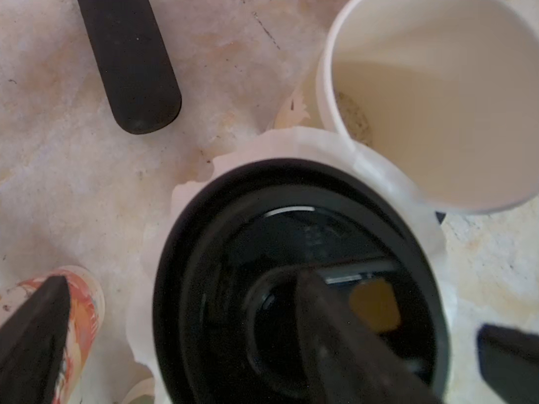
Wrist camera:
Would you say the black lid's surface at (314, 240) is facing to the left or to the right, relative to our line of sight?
Right
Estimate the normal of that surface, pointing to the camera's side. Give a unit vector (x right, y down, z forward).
x=0.25, y=-0.04, z=-0.97
